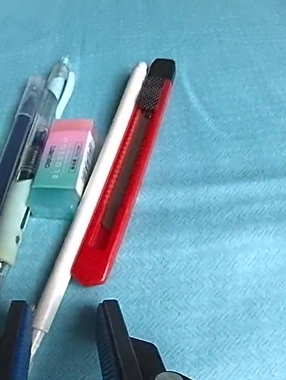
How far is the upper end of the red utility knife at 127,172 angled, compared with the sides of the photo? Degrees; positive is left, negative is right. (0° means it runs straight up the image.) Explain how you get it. Ends: upper 165,58; lower 85,286
Result: -19
